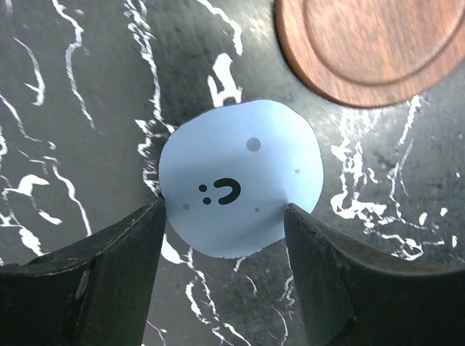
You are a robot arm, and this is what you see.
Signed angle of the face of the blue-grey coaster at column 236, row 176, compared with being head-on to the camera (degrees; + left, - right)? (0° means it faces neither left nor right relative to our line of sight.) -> -5
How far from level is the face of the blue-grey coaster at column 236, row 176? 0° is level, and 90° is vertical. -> 2°.
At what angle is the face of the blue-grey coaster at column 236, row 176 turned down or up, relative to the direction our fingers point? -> Up by 26°.
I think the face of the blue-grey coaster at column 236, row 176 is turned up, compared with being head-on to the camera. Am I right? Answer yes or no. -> No.
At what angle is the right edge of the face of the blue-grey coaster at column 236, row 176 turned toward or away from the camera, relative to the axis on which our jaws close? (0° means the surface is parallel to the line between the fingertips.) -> Away from the camera by 3°.
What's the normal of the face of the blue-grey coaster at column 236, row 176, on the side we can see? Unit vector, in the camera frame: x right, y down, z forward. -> [0.06, 0.41, -0.91]
